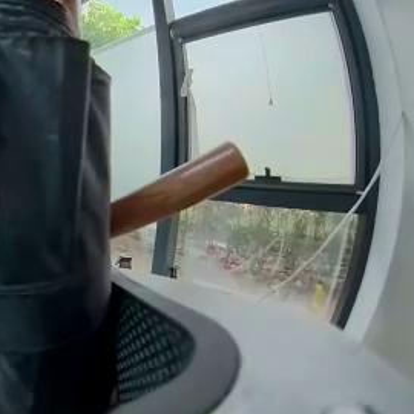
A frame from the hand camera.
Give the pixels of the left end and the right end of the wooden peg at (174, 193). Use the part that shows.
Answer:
(107, 224) and (243, 156)
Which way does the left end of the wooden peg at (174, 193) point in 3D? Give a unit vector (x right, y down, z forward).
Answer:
(-0.90, 0.44, 0.03)
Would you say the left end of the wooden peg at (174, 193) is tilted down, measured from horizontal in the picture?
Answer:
Yes.
